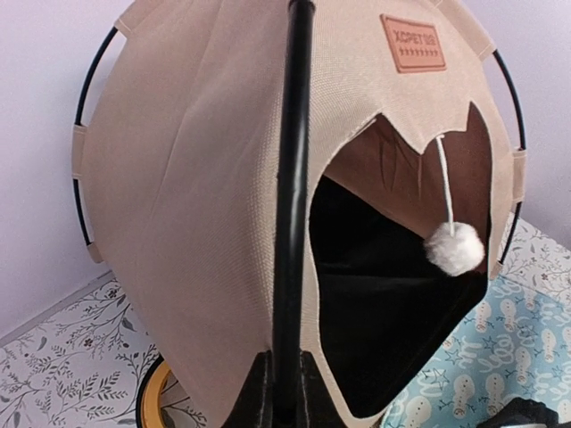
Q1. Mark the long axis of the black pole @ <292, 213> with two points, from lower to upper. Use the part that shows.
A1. <281, 427> and <300, 0>

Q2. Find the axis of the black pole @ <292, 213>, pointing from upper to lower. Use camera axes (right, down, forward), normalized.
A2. [-0.04, 1.00, 0.00]

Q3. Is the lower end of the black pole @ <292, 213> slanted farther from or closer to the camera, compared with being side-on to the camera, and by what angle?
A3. 0°

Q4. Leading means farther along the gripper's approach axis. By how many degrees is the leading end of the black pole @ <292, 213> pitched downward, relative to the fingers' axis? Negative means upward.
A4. -64

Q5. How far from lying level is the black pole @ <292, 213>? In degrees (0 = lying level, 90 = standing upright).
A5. 48°

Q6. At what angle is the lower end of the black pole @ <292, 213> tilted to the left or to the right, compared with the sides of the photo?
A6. left by 2°

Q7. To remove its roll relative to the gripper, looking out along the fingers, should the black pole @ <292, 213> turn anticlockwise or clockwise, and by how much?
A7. turn it anticlockwise by 3°

